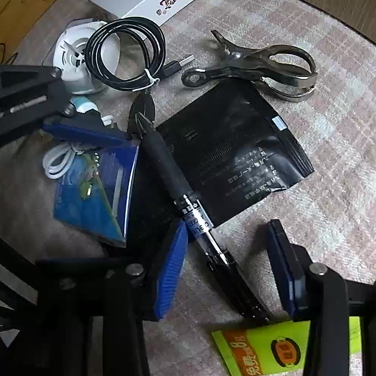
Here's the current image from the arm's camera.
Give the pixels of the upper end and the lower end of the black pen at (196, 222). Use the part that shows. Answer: (138, 112) and (263, 325)
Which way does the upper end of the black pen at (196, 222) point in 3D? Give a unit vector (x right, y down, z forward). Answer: (-0.48, -0.85, 0.20)
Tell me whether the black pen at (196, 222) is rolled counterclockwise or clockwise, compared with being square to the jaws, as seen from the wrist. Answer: counterclockwise
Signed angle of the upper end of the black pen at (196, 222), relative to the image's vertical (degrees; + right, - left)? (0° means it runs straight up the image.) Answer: -30
